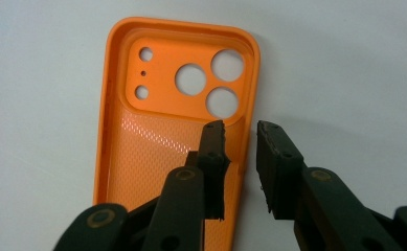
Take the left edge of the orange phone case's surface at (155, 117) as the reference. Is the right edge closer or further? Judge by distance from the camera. closer
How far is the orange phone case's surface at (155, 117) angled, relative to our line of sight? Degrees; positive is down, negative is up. 4
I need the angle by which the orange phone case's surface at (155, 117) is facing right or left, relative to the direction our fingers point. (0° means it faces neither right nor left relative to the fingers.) left by 3°
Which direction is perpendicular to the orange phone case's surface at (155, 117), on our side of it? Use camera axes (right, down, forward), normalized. (-0.12, 0.10, -0.99)
